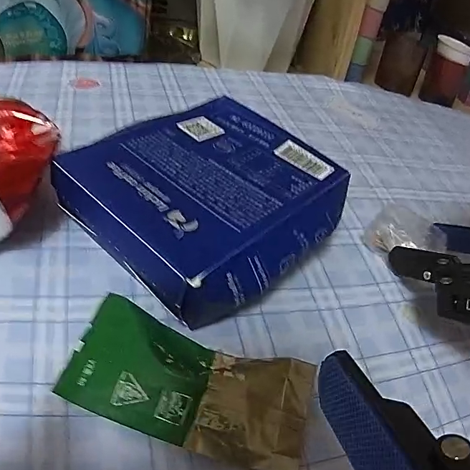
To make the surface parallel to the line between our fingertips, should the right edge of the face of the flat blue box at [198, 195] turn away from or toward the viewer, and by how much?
Turn it toward the viewer by 5°.
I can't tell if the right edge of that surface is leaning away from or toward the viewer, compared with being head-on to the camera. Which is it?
Away from the viewer.
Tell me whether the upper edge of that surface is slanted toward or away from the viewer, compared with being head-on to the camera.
Away from the viewer.
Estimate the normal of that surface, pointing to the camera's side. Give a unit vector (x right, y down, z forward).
(0.24, -0.73, -0.63)
